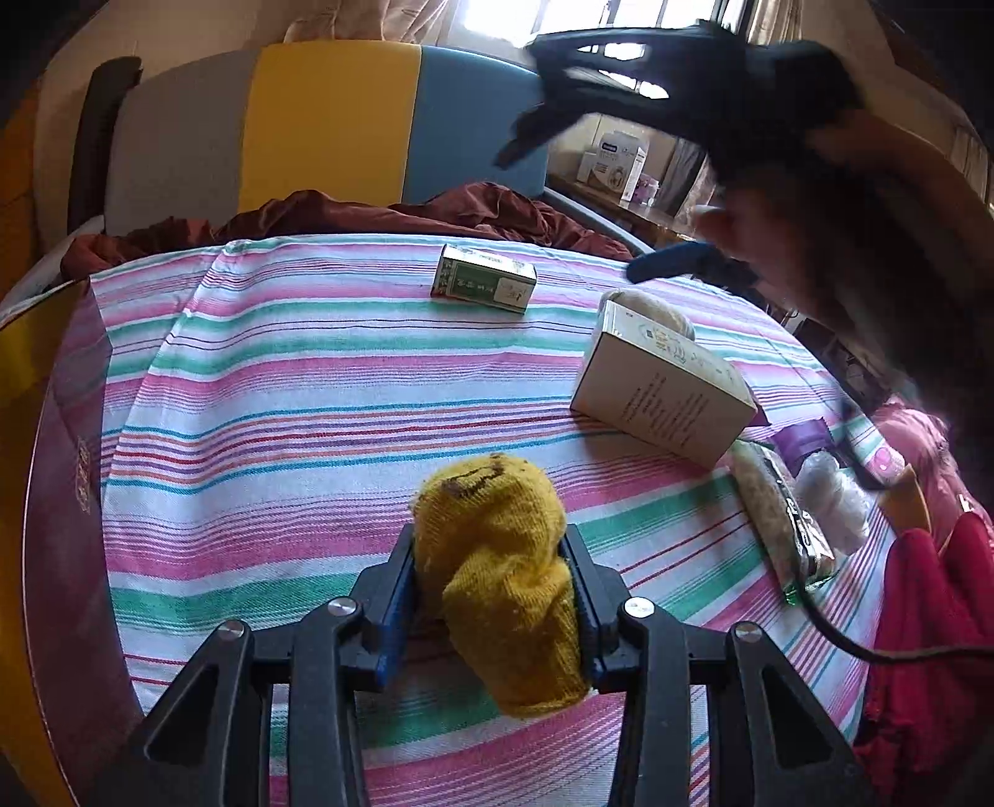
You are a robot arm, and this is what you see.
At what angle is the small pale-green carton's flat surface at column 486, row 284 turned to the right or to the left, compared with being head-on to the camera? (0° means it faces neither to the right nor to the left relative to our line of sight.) 1 degree to the right
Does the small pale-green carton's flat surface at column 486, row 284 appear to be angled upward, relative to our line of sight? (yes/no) no
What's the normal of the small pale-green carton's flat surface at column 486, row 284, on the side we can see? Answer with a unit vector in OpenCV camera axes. x=0.03, y=0.63, z=-0.78
